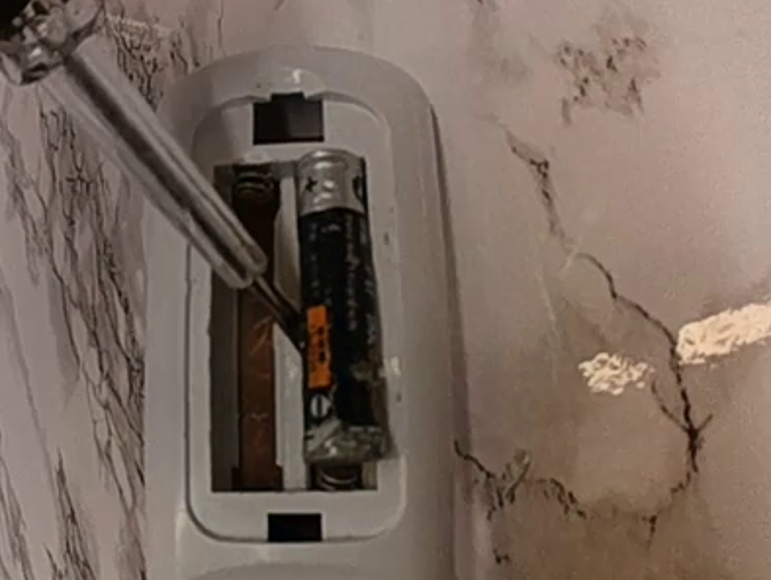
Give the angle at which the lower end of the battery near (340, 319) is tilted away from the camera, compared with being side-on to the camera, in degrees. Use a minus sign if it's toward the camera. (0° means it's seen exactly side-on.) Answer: -16
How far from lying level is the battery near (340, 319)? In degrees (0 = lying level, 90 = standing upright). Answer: 8 degrees.
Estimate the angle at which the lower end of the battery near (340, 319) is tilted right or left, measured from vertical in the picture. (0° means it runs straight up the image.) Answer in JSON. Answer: {"direction": "right", "degrees": 4}
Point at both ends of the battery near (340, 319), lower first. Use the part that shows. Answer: (351, 489) and (326, 149)
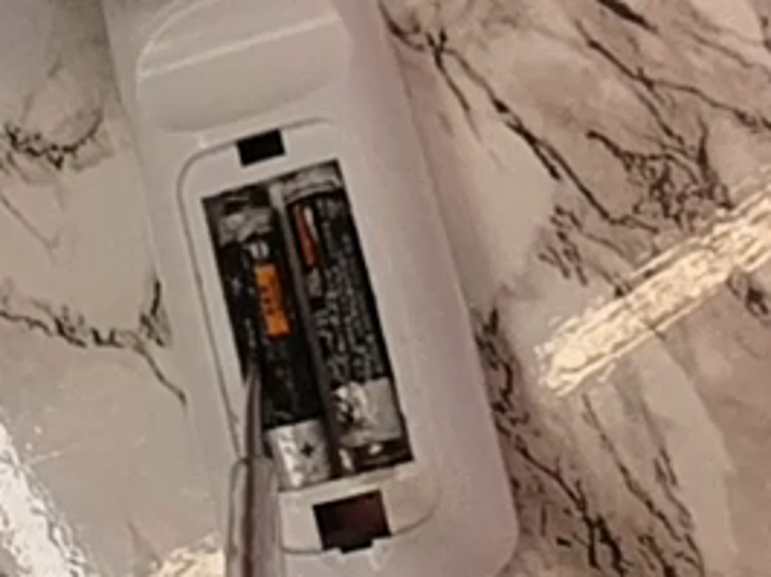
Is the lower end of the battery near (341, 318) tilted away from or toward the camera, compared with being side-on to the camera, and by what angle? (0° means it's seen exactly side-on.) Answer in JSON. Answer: {"direction": "toward", "degrees": 6}
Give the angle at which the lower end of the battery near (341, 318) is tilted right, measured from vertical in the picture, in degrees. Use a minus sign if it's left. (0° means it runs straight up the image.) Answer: 15
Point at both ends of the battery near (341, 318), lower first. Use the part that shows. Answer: (381, 467) and (299, 169)
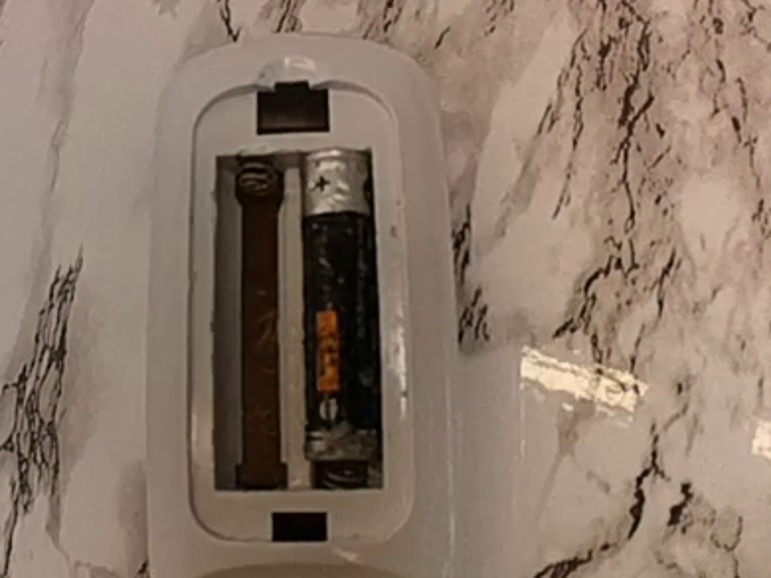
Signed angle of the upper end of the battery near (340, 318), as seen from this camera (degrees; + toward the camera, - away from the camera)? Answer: -10
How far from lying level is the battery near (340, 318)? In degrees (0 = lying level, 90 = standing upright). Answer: 2 degrees.
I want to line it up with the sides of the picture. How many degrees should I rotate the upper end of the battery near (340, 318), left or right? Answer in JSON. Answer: {"turn": "right", "degrees": 1}
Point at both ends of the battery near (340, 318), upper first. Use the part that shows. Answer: (338, 149) and (341, 488)
